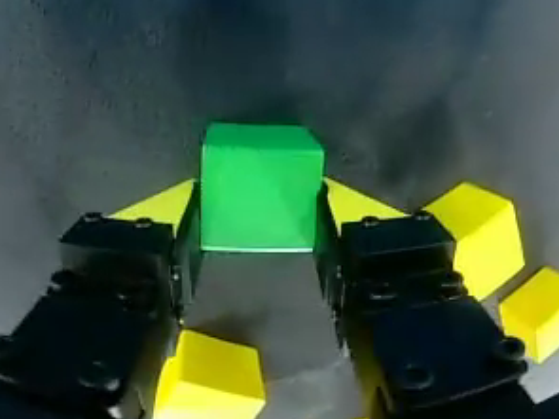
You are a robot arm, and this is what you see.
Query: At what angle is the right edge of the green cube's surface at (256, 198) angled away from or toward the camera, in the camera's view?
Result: 2° away
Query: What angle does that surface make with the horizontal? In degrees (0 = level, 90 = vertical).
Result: 7°
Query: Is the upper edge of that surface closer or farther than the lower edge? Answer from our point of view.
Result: closer
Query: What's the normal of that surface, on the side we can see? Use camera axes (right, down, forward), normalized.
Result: (0.09, 0.23, -0.97)
